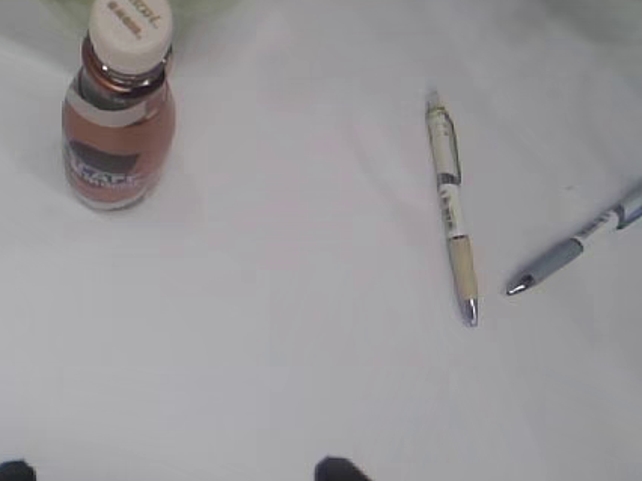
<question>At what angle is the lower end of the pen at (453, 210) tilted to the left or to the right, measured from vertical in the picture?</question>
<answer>8 degrees right.</answer>
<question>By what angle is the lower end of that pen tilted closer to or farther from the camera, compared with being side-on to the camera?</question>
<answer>18 degrees closer.</answer>
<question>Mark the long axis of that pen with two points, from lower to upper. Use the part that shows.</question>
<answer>(471, 327) and (435, 90)</answer>
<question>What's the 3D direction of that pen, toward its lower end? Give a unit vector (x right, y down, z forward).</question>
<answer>(0.11, 0.95, -0.29)</answer>
